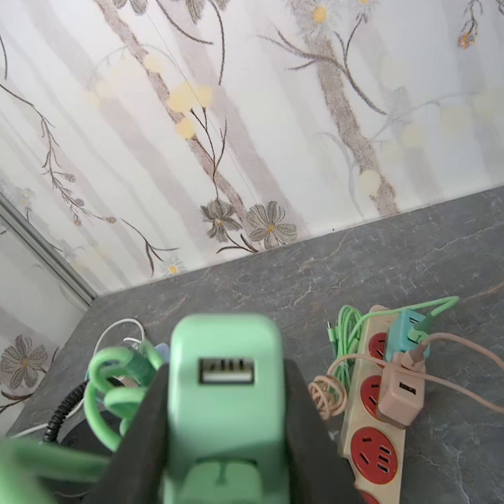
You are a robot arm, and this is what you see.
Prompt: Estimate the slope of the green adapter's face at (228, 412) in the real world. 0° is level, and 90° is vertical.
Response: 52 deg.

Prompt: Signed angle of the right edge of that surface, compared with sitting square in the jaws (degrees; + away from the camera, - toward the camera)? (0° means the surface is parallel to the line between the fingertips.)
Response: -2

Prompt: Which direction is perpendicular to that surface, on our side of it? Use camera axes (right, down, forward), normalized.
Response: [0.05, -0.15, -0.99]

